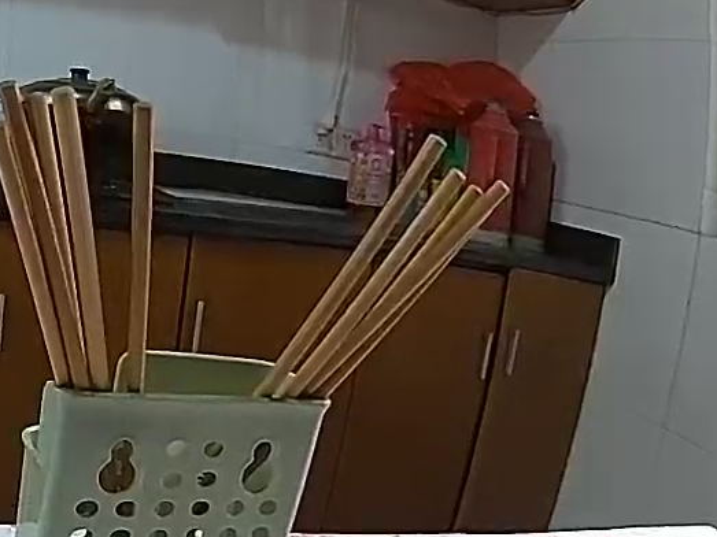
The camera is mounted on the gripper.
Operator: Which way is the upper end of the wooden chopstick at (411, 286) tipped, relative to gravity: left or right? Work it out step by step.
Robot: Ends: upper (498, 176); lower (318, 393)
Axis, lower to upper (right, down, forward): x=0.64, y=-0.75, z=-0.19
Up: x=0.19, y=-0.98, z=-0.09
Result: Right
